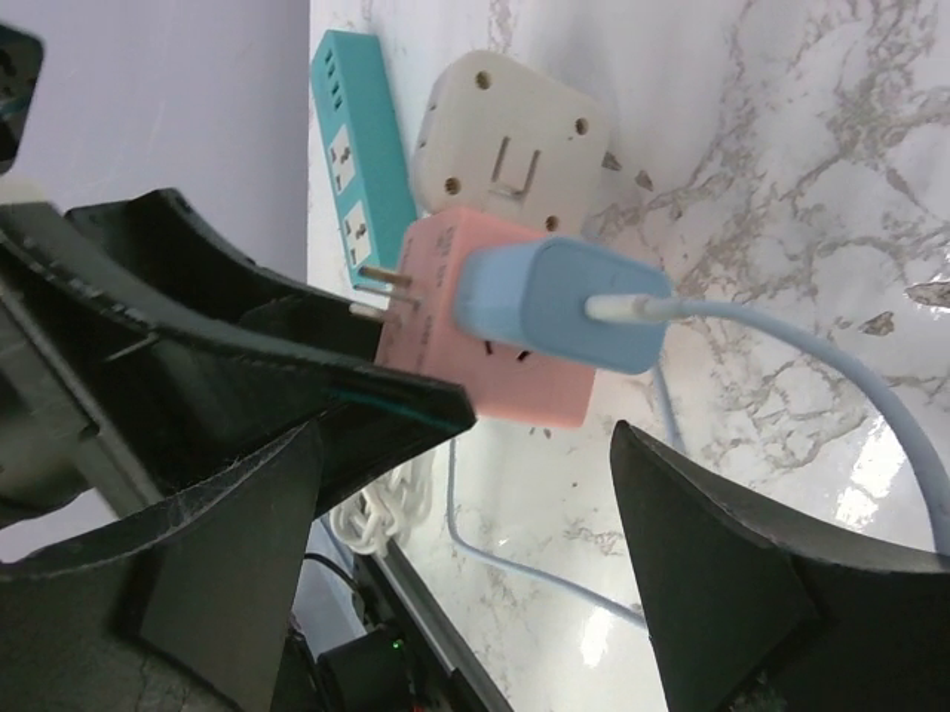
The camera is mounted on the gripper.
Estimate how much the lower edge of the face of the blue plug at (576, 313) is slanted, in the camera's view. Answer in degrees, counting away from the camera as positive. 5
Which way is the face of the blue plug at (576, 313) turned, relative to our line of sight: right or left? Right.
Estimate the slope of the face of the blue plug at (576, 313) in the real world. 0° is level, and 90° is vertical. 83°.
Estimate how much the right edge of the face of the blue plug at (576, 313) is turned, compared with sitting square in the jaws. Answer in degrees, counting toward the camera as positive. -26
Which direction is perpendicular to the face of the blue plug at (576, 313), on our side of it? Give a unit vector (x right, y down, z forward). [0.45, 0.13, -0.88]
